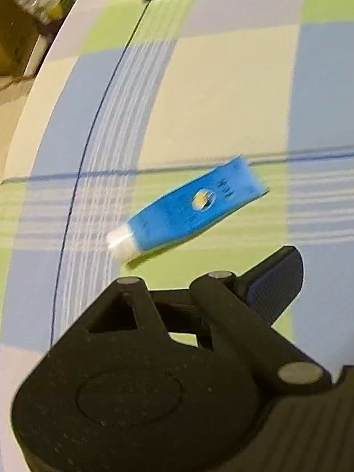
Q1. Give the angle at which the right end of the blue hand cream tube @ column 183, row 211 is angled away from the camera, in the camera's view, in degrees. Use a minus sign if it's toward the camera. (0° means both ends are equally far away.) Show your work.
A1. Ends: right column 258, row 172; left column 110, row 252
Axis, left to right (right, down, forward): (0.88, -0.47, 0.08)
Result: 7

